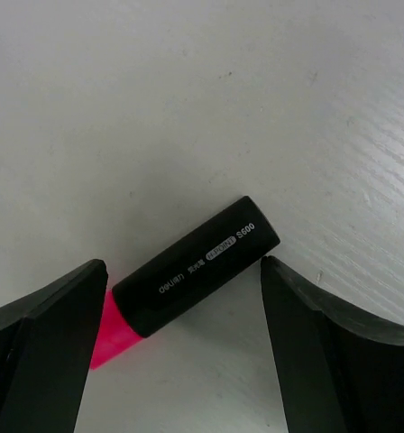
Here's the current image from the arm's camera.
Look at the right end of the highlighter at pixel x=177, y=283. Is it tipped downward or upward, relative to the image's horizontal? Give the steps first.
Ends: right x=264, y=214; left x=83, y=357
Result: upward
